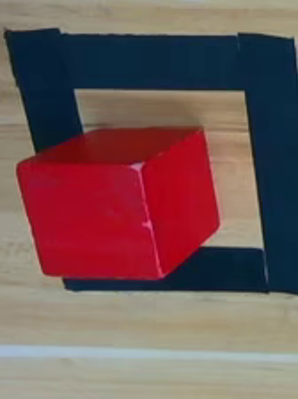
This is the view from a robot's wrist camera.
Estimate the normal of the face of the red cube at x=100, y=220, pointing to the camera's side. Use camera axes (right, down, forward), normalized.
[-0.48, 0.39, -0.78]
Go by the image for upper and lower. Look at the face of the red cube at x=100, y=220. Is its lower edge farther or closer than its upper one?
farther
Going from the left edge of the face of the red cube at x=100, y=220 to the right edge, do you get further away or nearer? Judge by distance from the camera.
nearer
